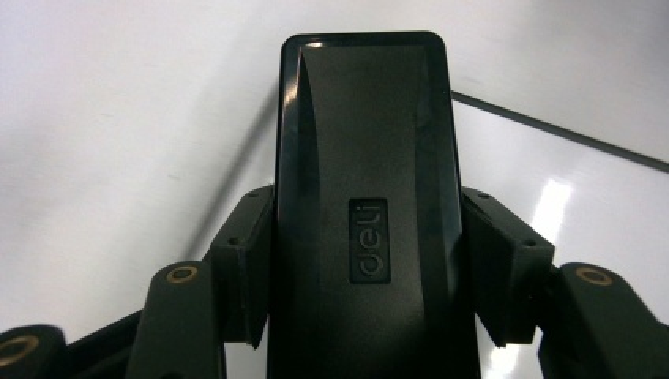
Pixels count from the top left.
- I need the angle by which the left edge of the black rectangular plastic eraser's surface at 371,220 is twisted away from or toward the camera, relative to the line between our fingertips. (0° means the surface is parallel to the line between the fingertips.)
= Away by 2°.
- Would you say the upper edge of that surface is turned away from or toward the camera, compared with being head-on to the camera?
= Away.
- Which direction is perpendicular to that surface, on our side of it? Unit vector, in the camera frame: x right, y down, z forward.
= [-0.03, -0.24, -0.97]
